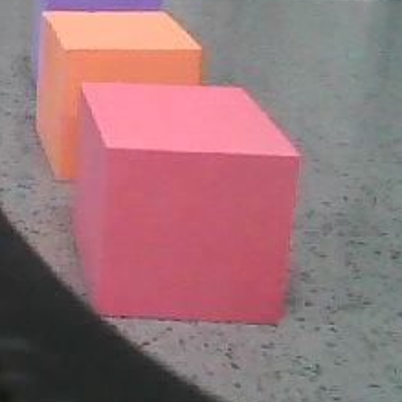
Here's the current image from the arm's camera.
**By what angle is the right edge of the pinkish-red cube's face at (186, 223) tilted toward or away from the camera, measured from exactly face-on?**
12 degrees away

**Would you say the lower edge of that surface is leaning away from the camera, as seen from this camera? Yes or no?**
Yes

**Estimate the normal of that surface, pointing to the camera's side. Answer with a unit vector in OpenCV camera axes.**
(0.20, 0.45, -0.87)

